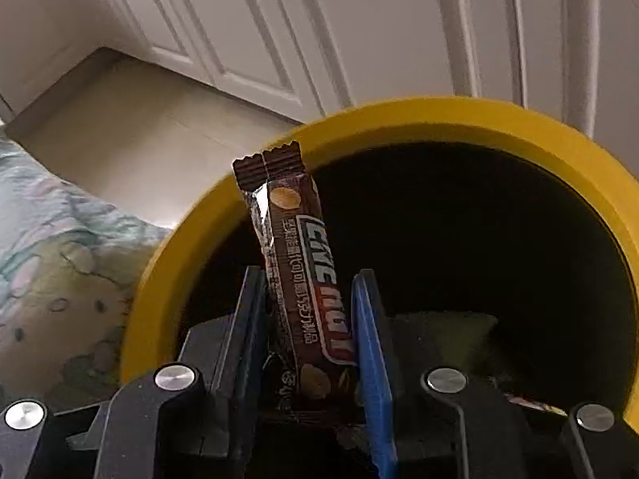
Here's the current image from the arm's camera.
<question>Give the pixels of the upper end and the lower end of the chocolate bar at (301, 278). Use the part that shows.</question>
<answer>(276, 145) and (328, 410)</answer>
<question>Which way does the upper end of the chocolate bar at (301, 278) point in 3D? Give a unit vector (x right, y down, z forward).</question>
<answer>(-0.20, -0.88, 0.43)</answer>
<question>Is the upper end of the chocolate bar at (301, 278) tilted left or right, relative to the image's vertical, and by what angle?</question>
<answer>11 deg left.</answer>
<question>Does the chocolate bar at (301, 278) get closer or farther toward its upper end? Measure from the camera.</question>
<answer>Farther.</answer>
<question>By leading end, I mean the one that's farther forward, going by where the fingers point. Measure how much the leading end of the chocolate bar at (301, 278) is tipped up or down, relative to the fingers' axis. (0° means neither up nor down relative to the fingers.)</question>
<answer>40 deg up.</answer>
